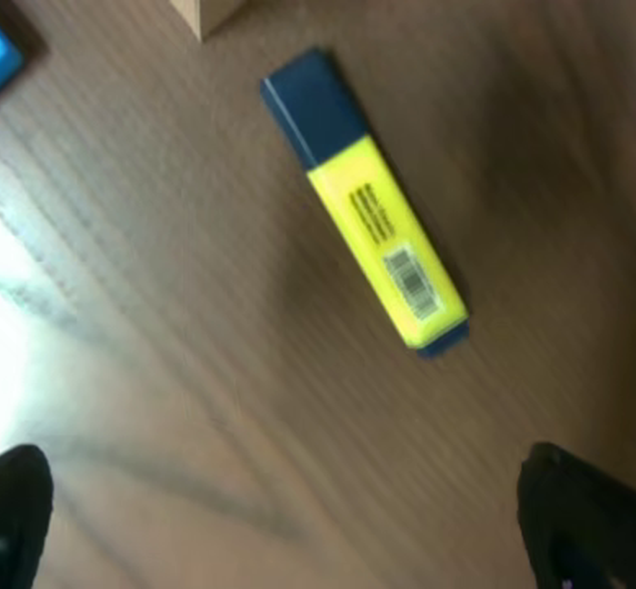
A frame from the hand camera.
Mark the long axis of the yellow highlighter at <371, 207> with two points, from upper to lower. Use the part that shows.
<291, 63> and <447, 348>
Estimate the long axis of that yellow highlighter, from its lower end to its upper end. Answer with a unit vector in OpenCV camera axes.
x=-0.49, y=-0.82, z=-0.29
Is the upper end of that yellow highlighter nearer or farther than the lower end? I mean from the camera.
nearer
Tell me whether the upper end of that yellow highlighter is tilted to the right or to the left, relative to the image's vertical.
left
